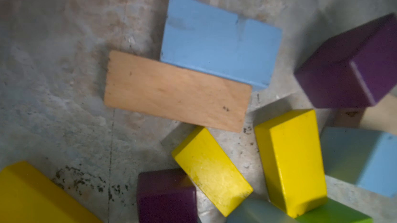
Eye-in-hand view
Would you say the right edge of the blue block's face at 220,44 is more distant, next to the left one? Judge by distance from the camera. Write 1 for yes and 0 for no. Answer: 1
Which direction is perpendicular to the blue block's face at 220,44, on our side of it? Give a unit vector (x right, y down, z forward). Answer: x=0.31, y=0.01, z=-0.95
